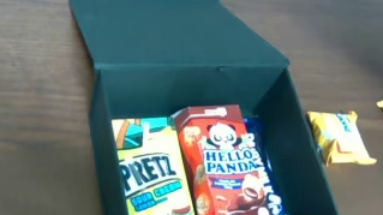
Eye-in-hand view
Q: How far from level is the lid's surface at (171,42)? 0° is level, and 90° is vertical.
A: 25 degrees
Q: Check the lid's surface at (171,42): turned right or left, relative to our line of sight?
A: right
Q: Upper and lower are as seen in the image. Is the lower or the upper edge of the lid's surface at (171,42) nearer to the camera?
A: the lower edge
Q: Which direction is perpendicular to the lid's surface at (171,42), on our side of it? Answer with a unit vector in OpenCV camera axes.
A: x=0.19, y=-0.86, z=-0.48
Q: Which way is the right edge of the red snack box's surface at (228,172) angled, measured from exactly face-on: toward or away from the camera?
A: away from the camera
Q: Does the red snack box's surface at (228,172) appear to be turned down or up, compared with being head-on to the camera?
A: up
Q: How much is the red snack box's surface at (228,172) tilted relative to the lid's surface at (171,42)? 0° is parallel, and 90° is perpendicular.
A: 26 degrees
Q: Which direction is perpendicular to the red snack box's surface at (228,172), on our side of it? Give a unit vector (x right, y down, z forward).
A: x=0.32, y=-0.54, z=-0.78
